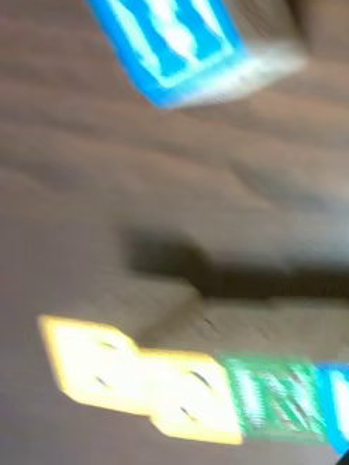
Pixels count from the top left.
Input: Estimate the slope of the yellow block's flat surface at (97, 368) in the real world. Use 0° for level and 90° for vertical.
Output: 1°
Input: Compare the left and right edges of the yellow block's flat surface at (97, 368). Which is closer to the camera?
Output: right
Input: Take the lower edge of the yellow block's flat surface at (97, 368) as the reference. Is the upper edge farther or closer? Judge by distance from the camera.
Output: closer
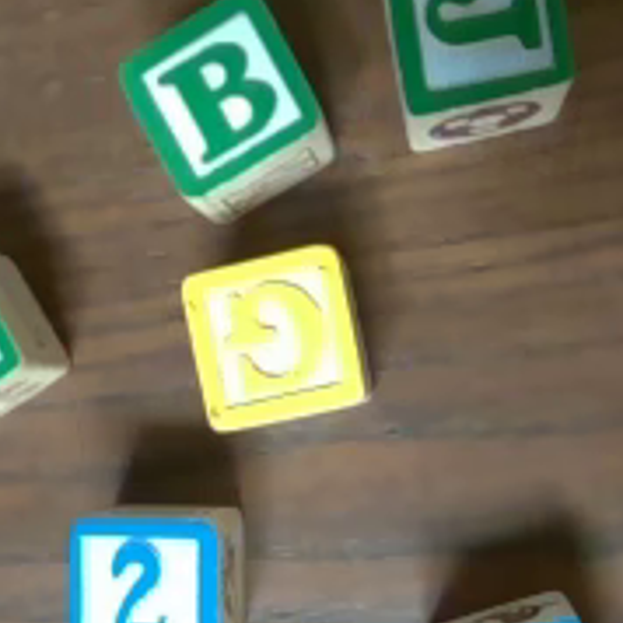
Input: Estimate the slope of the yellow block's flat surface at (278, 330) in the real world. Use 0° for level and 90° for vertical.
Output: 1°
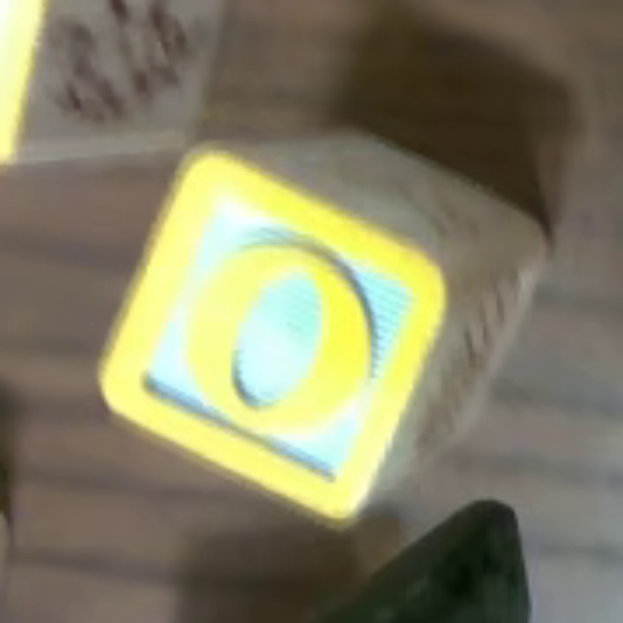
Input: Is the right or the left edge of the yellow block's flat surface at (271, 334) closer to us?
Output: right
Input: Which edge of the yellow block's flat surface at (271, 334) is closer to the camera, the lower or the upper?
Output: upper
